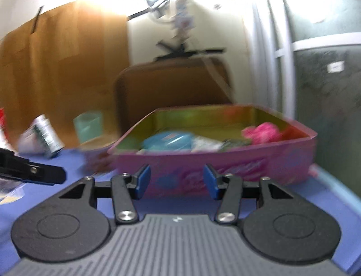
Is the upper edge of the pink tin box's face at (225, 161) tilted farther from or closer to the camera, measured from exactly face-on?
closer to the camera
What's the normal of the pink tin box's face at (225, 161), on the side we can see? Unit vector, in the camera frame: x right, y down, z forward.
[-0.08, 0.34, -0.94]
